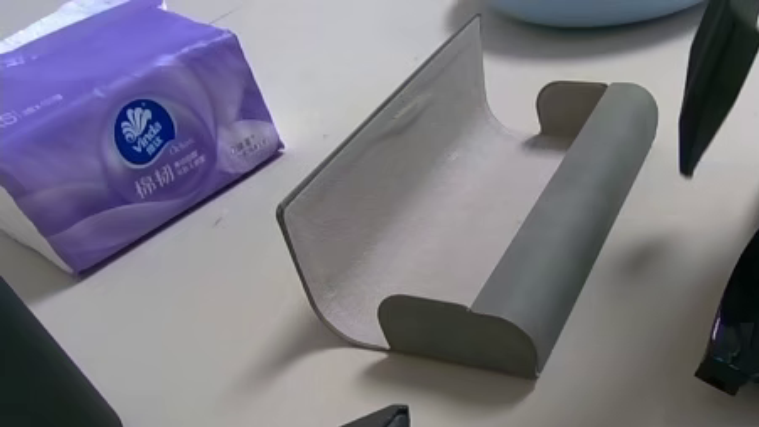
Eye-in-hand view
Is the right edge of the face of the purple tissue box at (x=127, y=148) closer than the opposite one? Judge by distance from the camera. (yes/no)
No.
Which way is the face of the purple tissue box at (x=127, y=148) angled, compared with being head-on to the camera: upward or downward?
Down.
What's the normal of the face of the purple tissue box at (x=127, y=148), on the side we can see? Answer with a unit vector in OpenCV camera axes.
x=0.67, y=0.20, z=-0.72
